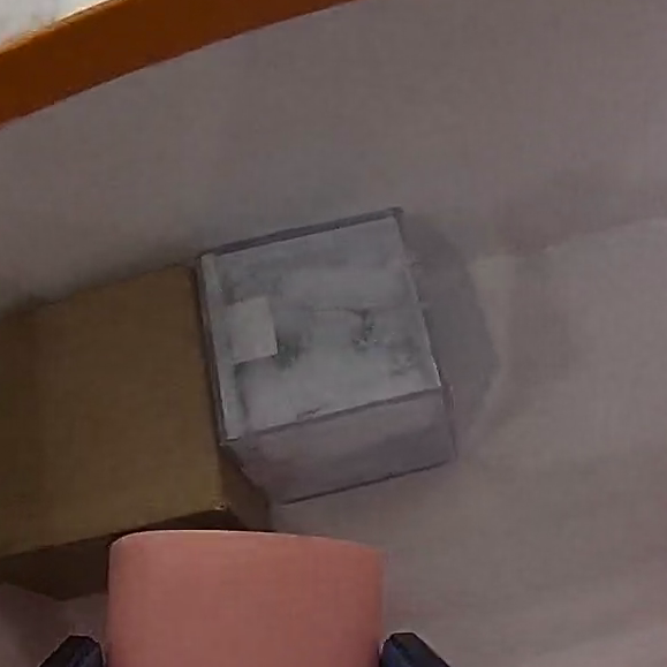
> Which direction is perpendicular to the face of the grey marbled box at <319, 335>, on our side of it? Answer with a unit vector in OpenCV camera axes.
x=-0.07, y=-0.41, z=-0.91
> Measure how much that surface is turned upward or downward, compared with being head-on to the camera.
24° upward
